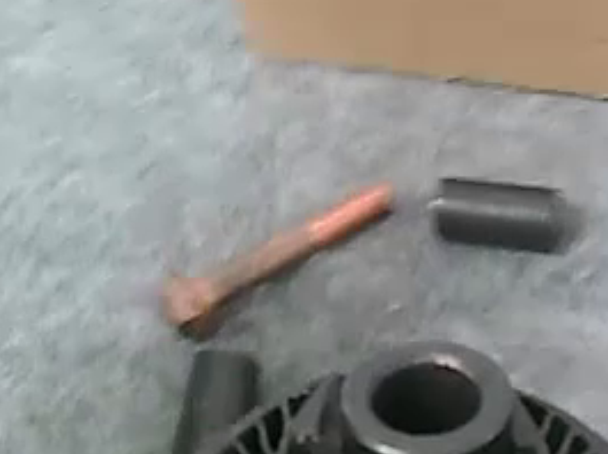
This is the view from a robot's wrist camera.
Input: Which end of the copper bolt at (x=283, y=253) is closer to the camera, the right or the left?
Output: The left end.
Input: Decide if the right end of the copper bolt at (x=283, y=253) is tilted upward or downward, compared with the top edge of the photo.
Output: Upward.
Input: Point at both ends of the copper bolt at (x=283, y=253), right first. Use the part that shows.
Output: (x=395, y=192) and (x=165, y=316)
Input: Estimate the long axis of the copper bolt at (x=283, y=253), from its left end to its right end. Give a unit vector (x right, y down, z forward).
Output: x=0.85, y=-0.46, z=0.28
